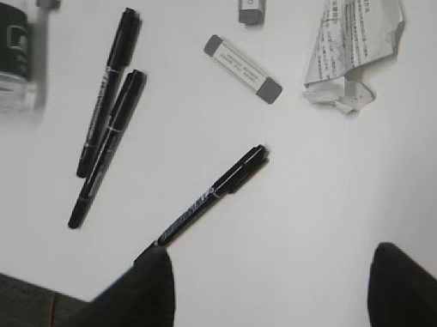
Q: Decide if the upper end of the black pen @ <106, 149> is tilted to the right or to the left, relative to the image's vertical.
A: right
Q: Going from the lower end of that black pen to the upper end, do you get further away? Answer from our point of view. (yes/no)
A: no
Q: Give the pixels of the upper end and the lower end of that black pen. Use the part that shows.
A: <139, 71> and <73, 228>
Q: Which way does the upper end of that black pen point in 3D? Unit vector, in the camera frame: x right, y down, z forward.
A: [0.41, -0.90, -0.14]
